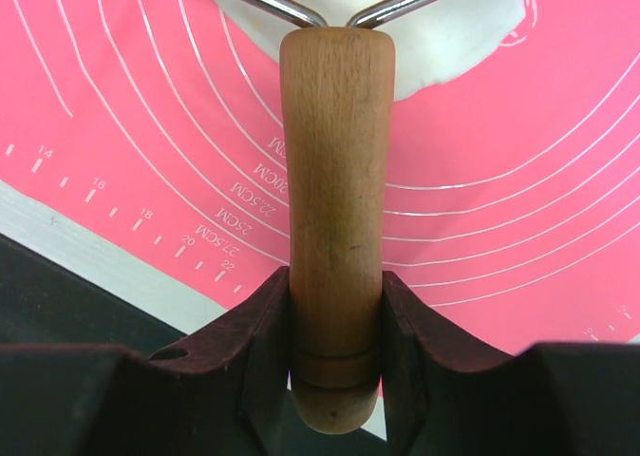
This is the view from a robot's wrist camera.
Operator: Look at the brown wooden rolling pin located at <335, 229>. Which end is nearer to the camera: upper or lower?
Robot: upper
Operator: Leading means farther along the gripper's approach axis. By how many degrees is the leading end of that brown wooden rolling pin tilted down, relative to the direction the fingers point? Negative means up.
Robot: -58
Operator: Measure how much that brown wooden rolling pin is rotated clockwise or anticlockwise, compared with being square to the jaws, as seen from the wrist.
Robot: anticlockwise by 1°
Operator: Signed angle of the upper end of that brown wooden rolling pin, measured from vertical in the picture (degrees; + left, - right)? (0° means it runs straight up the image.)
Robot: 1
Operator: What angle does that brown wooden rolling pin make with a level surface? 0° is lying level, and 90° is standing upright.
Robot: 12°
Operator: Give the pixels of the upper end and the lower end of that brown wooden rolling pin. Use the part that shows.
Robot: <332, 27> and <339, 433>
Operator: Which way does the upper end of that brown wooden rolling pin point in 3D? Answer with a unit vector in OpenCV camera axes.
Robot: x=-0.03, y=-0.95, z=-0.30
